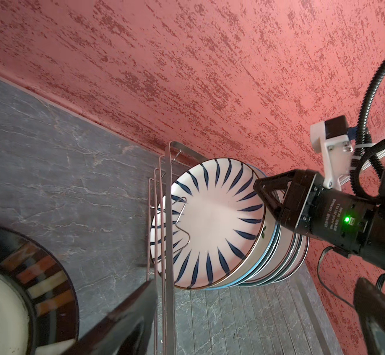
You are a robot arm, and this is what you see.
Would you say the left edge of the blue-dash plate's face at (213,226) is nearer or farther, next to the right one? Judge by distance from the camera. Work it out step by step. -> Normal (right, down, forward): x=-0.55, y=-0.53, z=-0.65
Result: farther
